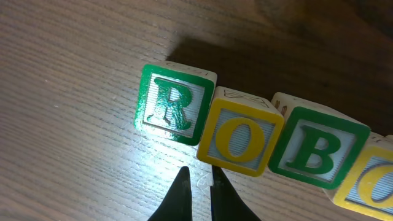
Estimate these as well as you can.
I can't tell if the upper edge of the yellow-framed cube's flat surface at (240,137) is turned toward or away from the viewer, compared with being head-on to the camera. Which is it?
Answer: toward the viewer
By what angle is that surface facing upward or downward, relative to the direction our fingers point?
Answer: upward by 9 degrees
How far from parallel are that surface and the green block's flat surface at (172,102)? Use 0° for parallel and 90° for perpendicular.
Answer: 0 degrees
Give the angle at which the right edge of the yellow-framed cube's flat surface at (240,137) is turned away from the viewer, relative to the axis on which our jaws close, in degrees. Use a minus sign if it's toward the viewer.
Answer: -7
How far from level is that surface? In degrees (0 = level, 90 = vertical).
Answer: 0 degrees
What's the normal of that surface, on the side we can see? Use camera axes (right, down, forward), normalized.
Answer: (-0.12, 0.27, -0.96)
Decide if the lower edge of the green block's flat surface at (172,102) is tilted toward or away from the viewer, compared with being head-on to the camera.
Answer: away from the viewer
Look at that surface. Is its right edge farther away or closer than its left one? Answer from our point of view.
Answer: closer
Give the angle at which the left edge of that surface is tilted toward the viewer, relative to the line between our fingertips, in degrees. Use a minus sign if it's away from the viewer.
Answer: -7
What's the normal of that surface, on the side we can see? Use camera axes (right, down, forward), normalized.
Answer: (-0.12, 0.26, -0.96)
